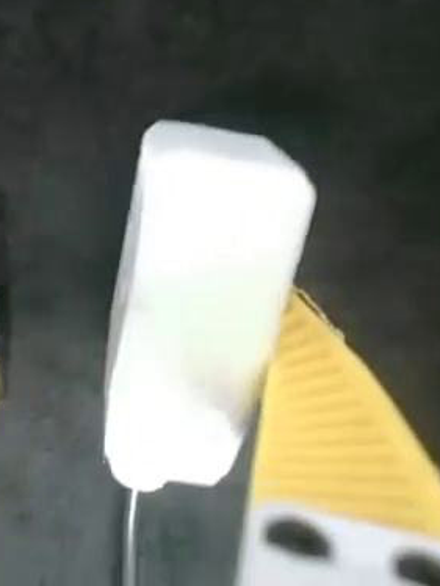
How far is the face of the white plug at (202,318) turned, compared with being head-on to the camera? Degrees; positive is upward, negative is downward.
-30
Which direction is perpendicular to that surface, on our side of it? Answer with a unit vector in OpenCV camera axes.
x=0.10, y=0.47, z=-0.87
